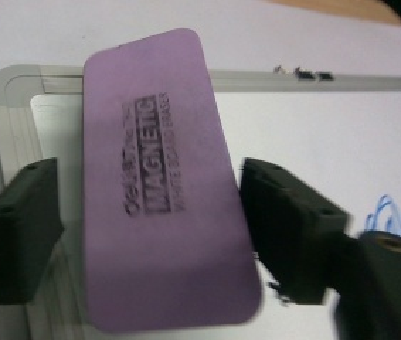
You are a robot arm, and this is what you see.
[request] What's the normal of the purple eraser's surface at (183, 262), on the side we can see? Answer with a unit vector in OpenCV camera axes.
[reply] x=-0.02, y=-0.35, z=-0.94
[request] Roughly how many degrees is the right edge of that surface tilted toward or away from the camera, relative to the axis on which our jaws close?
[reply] 15° toward.
